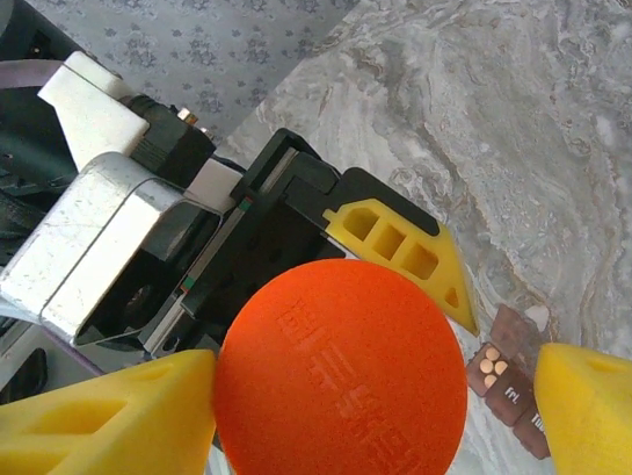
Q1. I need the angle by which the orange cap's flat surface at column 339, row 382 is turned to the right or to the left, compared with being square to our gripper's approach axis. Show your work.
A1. Normal (right, down, forward): [-0.16, -0.18, -0.97]
Fingers: [0.11, -0.50, 0.86]
Result: 2° to the left

